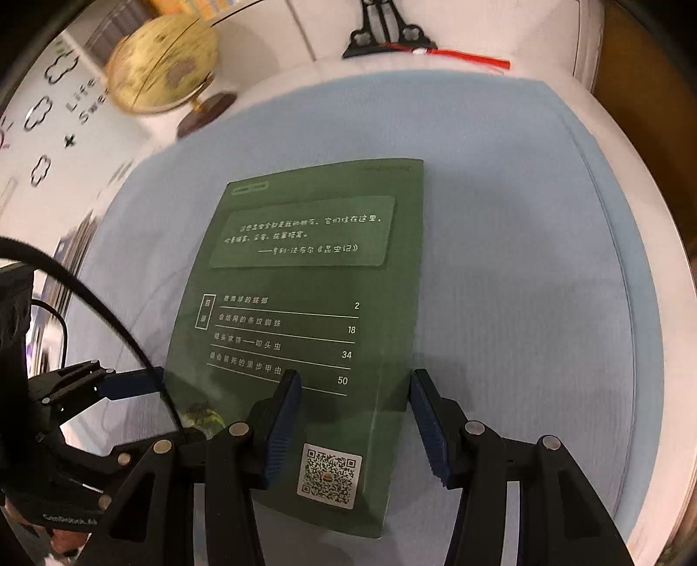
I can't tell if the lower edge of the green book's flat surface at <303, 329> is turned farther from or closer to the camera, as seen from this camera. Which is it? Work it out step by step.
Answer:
Normal (right, down, forward): (-0.25, -0.41, -0.88)
Result: closer to the camera
